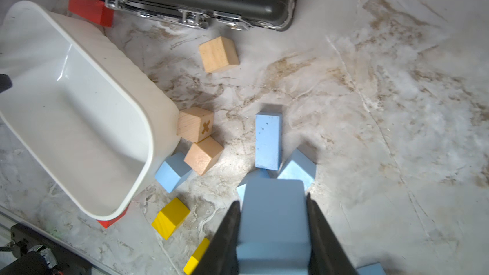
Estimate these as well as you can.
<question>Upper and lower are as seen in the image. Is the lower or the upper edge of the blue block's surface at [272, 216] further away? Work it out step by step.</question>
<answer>Normal (right, down, forward): (-0.05, -0.80, -0.60)
Result: The upper edge</answer>
